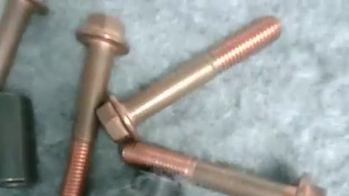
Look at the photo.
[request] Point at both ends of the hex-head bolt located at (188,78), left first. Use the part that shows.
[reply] (105,129) and (279,21)
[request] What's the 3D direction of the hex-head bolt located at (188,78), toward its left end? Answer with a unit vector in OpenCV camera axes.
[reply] (-0.85, 0.51, -0.15)
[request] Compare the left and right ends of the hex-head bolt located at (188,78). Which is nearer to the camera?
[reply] left
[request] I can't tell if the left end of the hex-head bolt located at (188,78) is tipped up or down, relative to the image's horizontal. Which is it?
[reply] down
